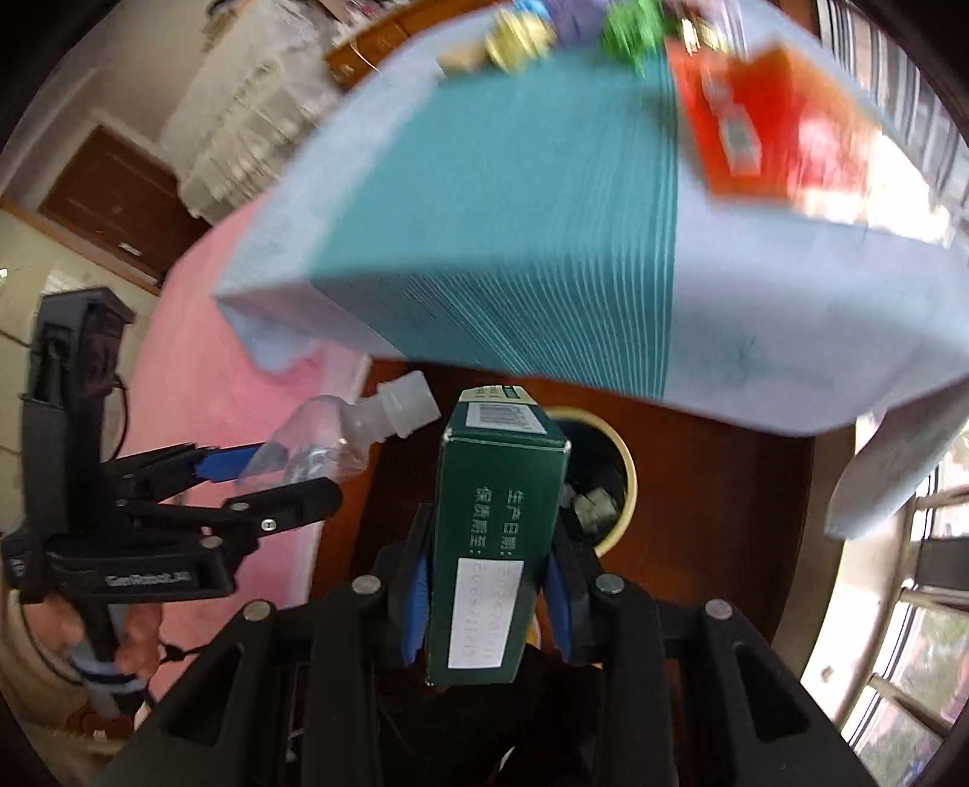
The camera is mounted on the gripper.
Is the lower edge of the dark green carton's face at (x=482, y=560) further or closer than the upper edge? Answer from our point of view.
Further.
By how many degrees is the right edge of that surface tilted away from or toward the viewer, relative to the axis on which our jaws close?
3° away.
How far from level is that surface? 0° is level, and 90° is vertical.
40°.
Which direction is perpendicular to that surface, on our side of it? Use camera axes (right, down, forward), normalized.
x=0.05, y=0.16, z=-0.99
